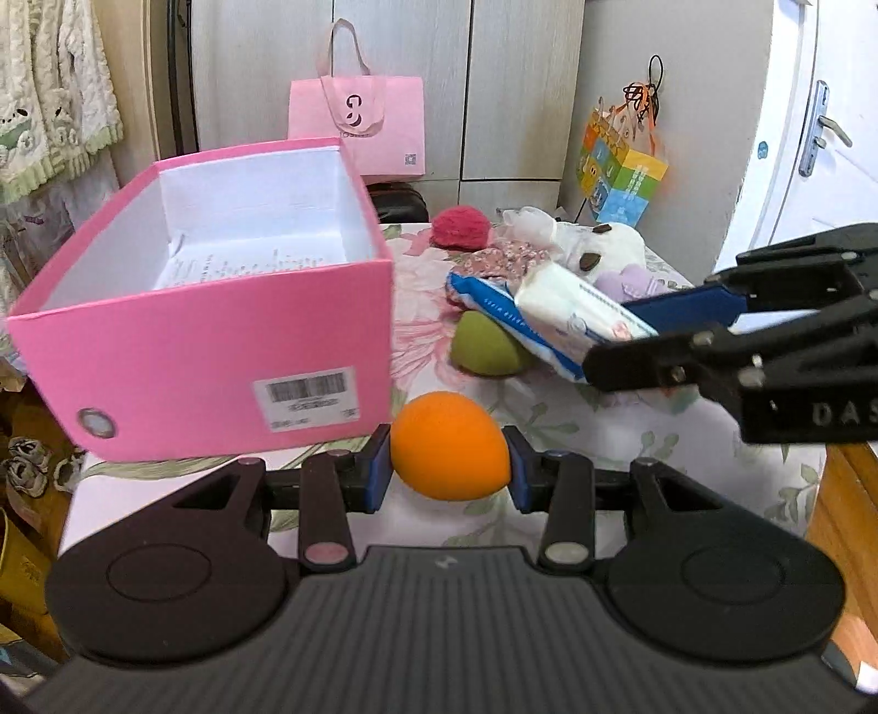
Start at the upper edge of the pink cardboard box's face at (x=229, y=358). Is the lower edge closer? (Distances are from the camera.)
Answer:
no
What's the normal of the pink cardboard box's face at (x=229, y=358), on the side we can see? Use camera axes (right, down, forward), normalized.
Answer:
[0.28, 0.65, -0.71]
